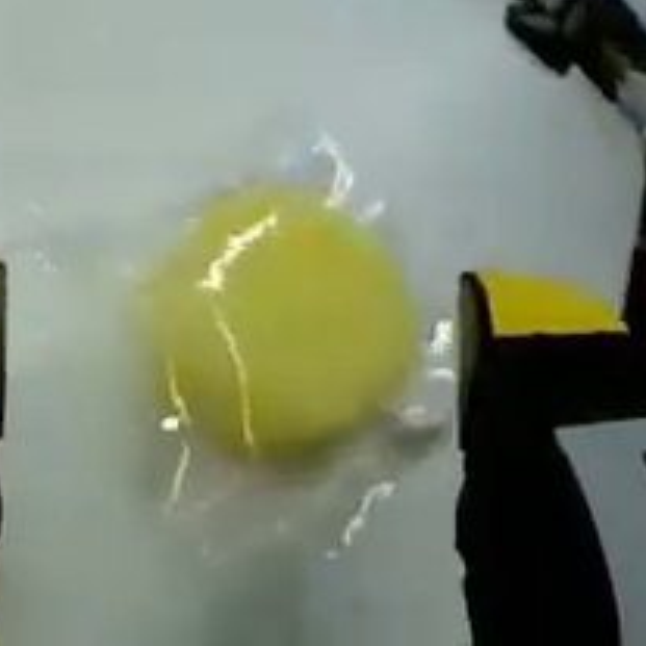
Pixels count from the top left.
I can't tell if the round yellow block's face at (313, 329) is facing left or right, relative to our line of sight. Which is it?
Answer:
right
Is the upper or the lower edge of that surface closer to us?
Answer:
the lower edge
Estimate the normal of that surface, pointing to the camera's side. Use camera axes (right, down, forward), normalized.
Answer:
[0.64, -0.36, -0.67]
